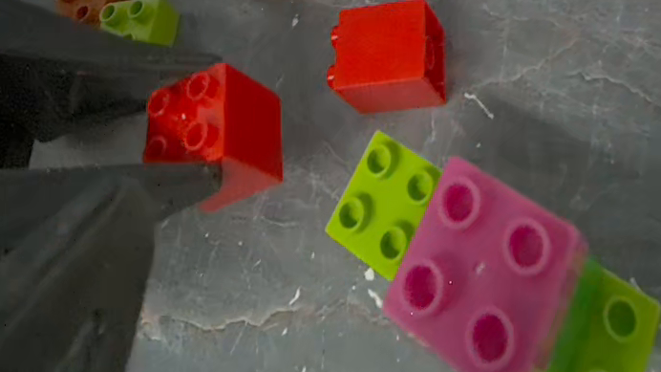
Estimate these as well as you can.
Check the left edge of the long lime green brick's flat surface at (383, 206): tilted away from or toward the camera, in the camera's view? away
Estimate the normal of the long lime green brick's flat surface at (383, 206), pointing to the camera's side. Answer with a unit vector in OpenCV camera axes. (-0.44, -0.18, -0.88)
